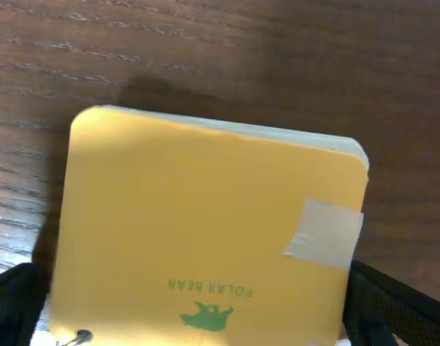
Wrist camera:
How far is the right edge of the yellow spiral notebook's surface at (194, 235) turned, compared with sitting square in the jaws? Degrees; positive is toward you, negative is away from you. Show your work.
Normal (right, down, forward): [0.15, 0.07, -0.99]
Line between the fingertips: [1.00, 0.01, 0.10]
Result: -3

